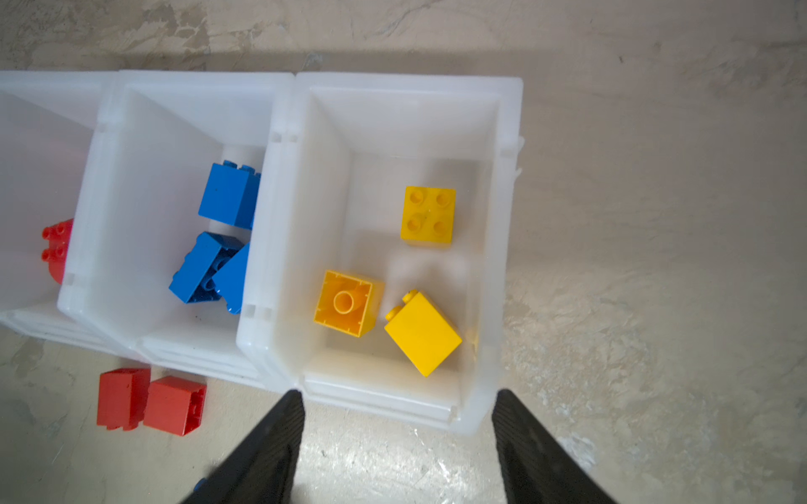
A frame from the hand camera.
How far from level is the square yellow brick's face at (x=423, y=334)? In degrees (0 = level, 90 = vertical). 1°
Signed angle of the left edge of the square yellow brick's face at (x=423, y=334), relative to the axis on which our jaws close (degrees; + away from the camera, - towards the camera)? 9
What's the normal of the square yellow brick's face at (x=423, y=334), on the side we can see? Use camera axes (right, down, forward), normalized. (-0.14, -0.09, -0.99)
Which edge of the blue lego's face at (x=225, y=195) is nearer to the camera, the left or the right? right
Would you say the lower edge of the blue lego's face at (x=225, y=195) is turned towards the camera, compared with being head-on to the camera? yep
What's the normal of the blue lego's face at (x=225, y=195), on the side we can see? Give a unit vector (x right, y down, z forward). (-0.11, -0.09, -0.99)
